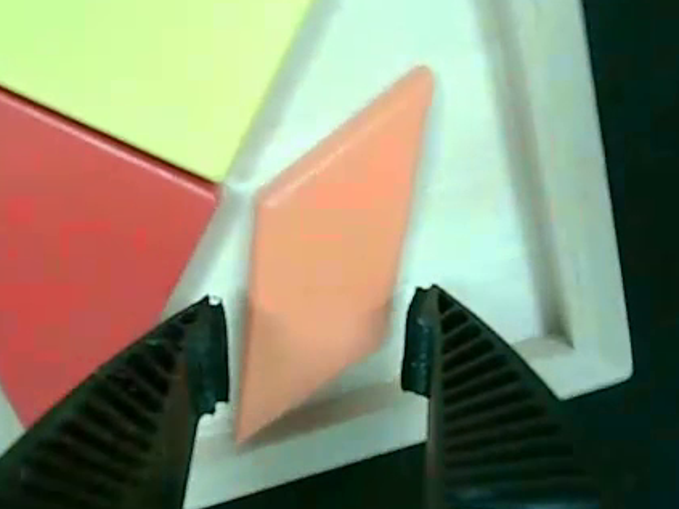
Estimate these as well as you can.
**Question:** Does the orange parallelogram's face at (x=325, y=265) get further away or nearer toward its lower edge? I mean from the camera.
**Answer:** Further away.

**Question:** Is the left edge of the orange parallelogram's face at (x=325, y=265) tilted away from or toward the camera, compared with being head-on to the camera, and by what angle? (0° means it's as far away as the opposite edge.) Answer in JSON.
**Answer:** {"direction": "toward", "degrees": 9}

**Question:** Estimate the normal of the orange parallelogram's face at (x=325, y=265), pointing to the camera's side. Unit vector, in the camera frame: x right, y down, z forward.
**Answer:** x=0.15, y=0.41, z=-0.90

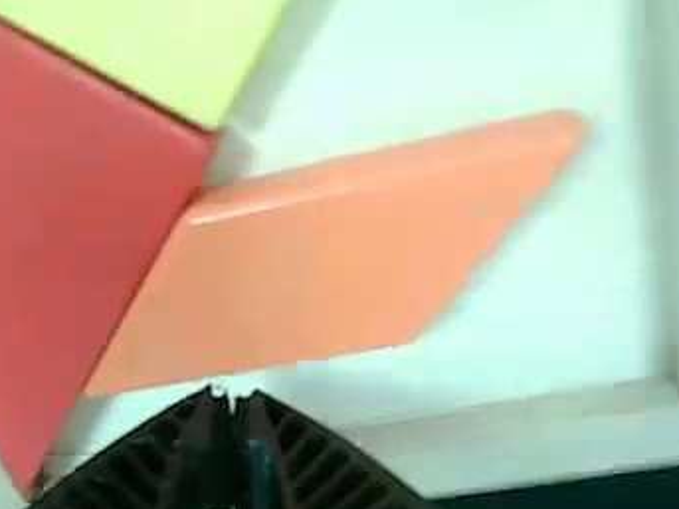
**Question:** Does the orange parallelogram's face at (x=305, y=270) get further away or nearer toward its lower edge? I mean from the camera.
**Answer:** Further away.

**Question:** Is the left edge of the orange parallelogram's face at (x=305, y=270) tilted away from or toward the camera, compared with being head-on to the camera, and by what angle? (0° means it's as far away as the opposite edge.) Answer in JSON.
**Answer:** {"direction": "away", "degrees": 6}

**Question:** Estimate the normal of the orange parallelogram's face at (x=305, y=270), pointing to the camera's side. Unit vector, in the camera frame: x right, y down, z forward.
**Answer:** x=-0.07, y=0.48, z=-0.87

